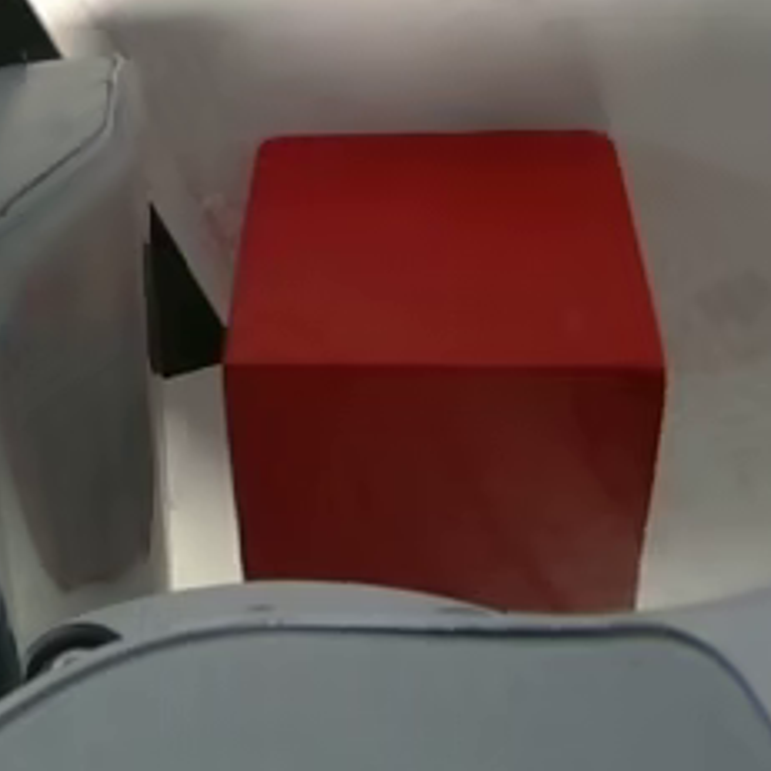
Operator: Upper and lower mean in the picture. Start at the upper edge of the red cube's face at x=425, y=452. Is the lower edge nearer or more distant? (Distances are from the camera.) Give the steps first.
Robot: Normal (right, down, forward): [-0.02, 0.62, -0.78]
Result: more distant
